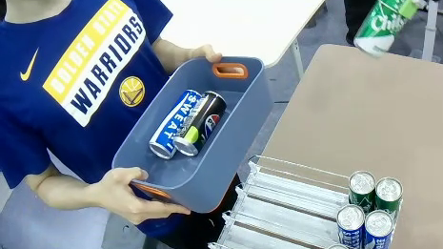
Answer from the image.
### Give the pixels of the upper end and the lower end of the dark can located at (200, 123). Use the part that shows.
(219, 95) and (181, 153)

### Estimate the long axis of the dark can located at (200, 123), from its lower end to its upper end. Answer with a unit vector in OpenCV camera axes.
[0.48, -0.77, 0.42]

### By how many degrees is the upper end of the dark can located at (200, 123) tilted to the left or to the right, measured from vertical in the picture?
33 degrees right

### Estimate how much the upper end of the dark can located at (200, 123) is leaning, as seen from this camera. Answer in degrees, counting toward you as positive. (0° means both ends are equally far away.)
-24

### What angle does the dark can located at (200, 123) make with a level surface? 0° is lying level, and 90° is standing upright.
1 degree

